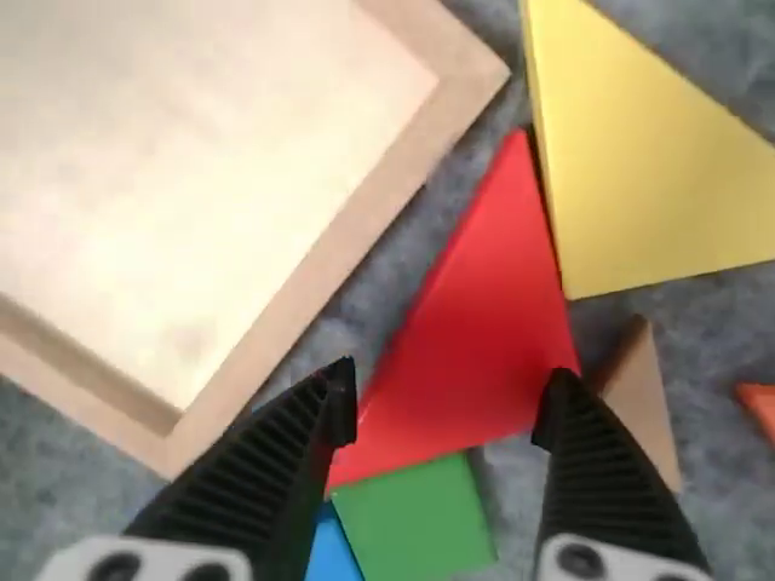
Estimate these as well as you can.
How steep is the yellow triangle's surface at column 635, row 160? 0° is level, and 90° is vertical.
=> 0 degrees
